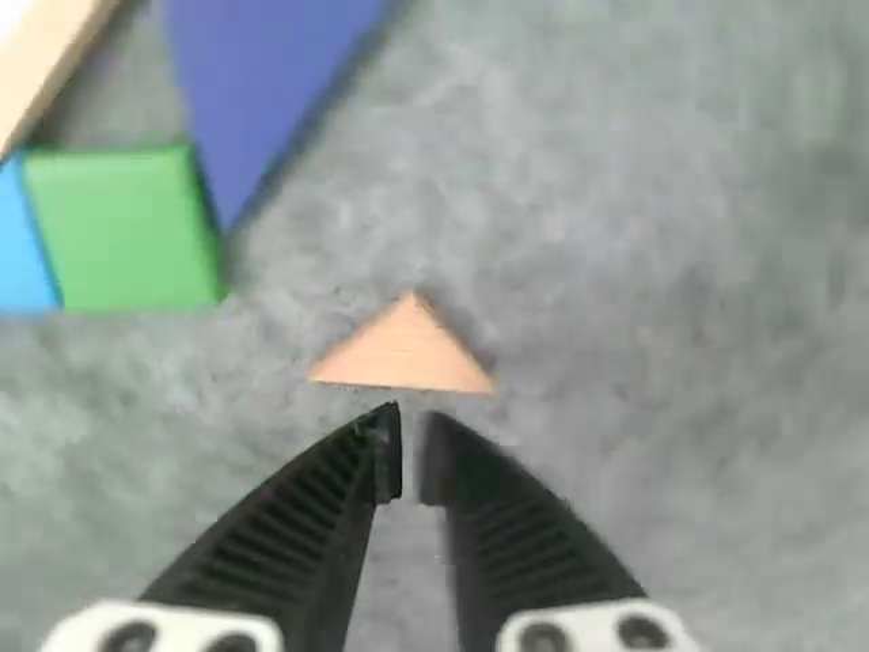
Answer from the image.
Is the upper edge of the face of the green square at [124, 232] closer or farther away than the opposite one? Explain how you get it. Normal (right, down, forward): x=0.04, y=0.39, z=-0.92
Result: Closer
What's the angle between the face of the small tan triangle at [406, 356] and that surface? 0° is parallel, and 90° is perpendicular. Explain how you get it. Normal (right, down, forward): x=-0.01, y=0.37, z=-0.93
Other normal: x=0.04, y=0.39, z=-0.92
Result: 3 degrees
